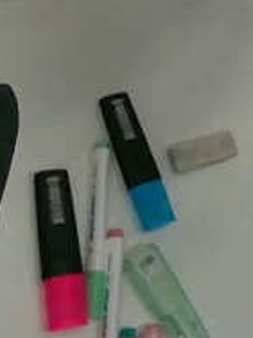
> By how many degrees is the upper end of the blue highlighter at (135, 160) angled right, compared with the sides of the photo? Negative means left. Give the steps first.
Ends: upper (109, 95); lower (163, 226)
Result: -22
